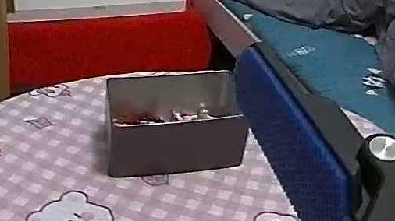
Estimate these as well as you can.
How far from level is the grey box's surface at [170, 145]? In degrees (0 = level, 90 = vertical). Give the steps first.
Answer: Normal (right, down, forward): x=0.24, y=0.56, z=-0.80
Up: x=0.09, y=-0.84, z=-0.54
Result: 89 deg
